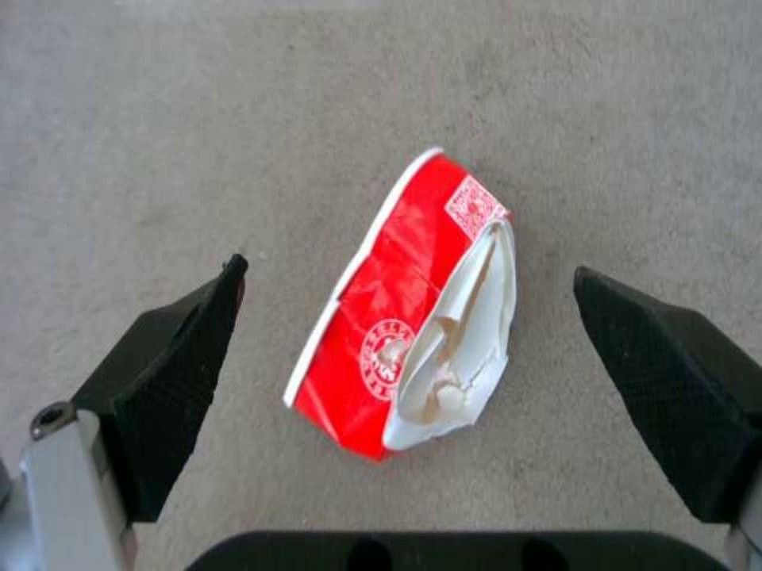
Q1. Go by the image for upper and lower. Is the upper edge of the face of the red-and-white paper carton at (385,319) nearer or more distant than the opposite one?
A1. more distant

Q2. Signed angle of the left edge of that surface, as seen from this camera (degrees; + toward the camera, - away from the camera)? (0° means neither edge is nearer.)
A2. -3

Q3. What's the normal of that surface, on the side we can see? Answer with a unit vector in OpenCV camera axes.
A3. x=-0.07, y=-0.23, z=-0.97

